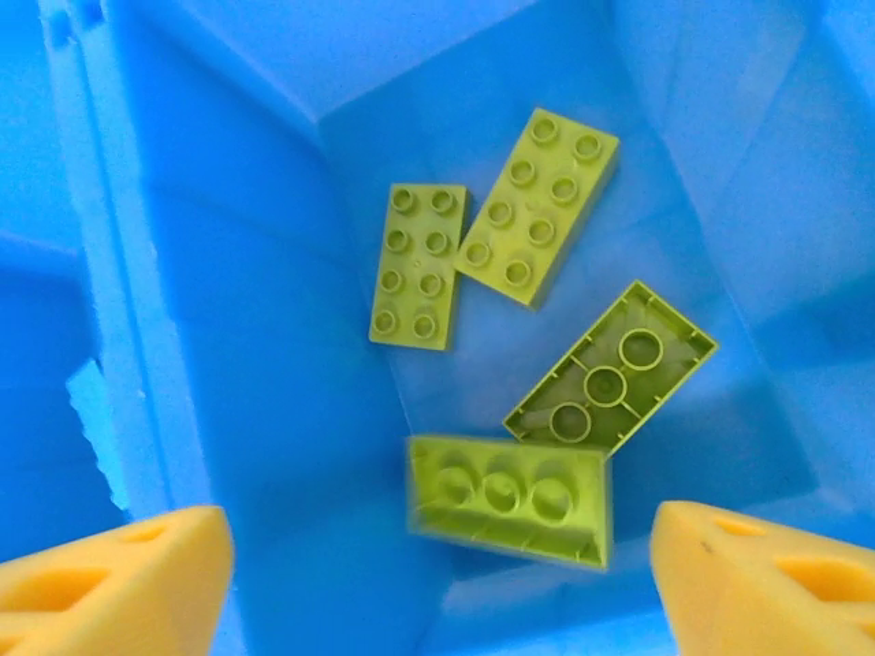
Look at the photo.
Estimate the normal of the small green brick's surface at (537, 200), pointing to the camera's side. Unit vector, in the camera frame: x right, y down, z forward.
[-0.30, -0.05, -0.95]
